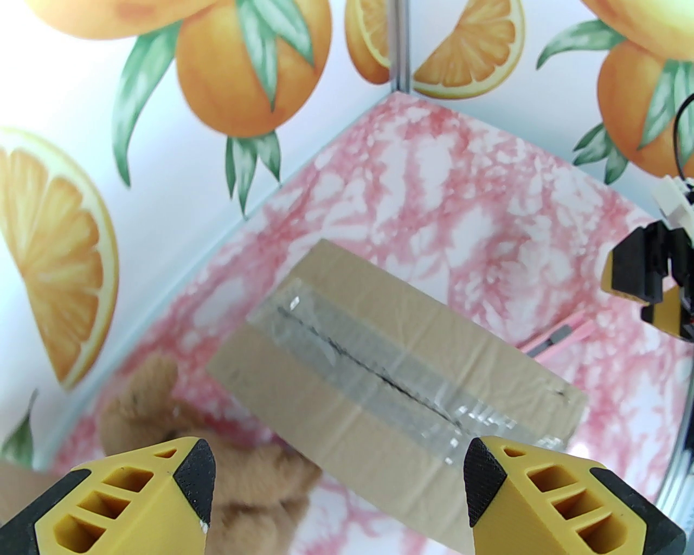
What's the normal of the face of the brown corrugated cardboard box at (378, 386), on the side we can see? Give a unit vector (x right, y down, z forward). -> x=-0.06, y=-0.50, z=-0.86
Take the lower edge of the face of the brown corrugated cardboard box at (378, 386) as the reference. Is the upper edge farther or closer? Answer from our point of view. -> Farther
